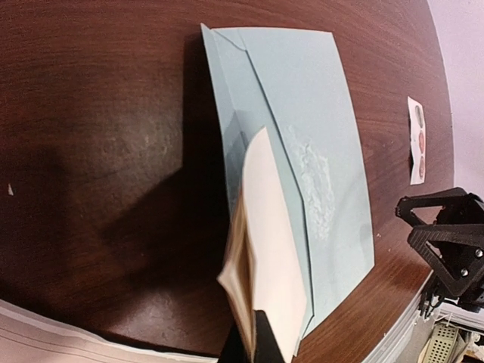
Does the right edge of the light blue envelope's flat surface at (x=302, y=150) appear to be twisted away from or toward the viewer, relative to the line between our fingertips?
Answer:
away
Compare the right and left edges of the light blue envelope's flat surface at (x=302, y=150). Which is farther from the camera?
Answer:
right
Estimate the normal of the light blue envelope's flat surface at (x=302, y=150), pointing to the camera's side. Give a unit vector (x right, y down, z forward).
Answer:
[0.56, 0.04, -0.83]
